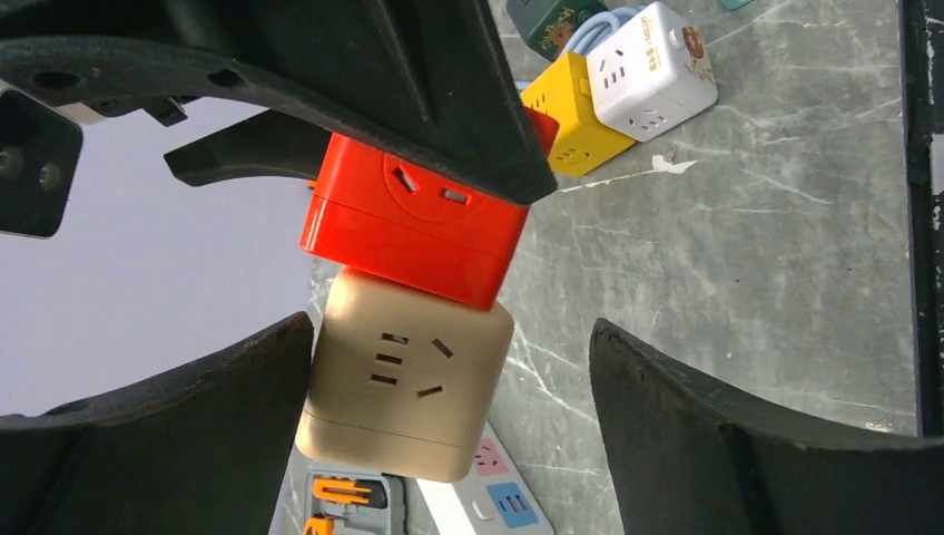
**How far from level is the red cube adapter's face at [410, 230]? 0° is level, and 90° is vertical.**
60°

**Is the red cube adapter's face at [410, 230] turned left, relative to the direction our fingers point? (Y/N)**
N

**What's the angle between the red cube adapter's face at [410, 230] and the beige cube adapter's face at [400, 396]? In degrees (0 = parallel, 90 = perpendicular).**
1°

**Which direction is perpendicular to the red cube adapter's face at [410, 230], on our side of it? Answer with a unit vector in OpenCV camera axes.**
(0.15, 0.15, -0.98)

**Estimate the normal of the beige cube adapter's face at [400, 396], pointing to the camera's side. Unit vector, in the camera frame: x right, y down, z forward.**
(0.13, 0.16, -0.98)

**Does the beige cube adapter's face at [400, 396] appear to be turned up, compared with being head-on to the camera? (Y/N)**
N

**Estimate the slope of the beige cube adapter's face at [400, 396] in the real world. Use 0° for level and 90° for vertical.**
59°

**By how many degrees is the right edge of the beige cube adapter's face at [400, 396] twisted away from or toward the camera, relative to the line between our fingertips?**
away from the camera by 7°

